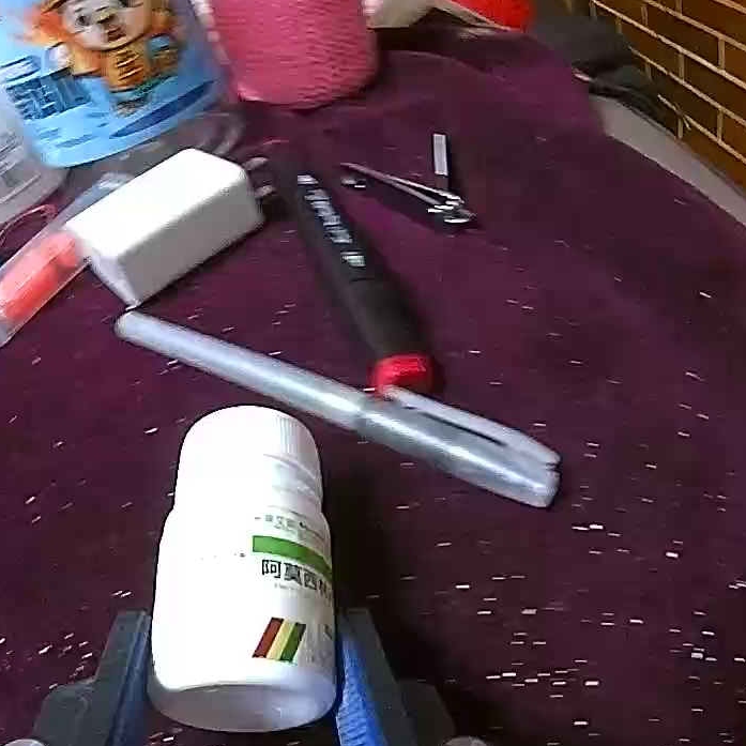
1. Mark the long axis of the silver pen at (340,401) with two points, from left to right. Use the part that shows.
(116,323) and (559,488)
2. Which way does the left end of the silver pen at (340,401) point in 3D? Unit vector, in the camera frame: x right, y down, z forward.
x=-0.83, y=-0.27, z=0.49
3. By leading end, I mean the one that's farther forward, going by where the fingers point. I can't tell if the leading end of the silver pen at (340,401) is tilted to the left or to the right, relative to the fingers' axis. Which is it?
to the left
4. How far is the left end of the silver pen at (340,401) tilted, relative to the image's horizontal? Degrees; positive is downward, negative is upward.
-20
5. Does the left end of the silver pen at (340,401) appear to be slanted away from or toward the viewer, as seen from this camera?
away from the viewer
